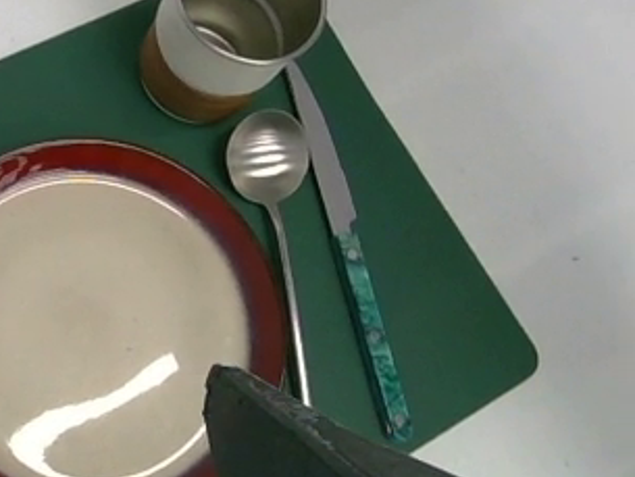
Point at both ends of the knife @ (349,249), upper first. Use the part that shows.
(297,63) and (402,441)
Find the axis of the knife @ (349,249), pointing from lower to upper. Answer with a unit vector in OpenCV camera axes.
(-0.25, -0.94, 0.22)
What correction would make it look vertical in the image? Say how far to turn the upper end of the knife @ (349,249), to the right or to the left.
Turn it 16 deg right.
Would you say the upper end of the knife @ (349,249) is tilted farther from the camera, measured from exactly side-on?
Yes.
